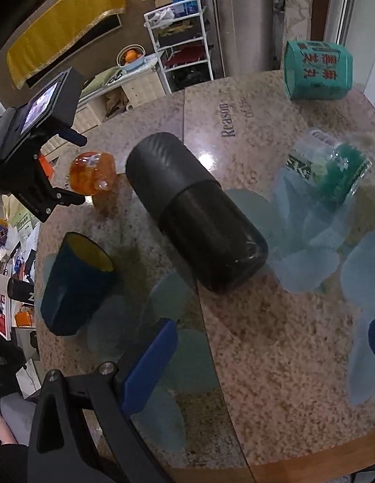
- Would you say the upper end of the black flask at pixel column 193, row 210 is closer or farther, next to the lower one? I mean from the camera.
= farther
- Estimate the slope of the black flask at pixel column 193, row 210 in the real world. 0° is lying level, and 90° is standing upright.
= 7 degrees
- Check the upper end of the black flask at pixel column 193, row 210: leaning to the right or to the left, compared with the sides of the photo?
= left
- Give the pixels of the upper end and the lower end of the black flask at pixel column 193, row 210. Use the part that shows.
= column 143, row 139 and column 247, row 279
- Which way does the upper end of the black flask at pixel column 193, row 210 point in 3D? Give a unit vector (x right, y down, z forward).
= x=-0.55, y=-0.75, z=0.35
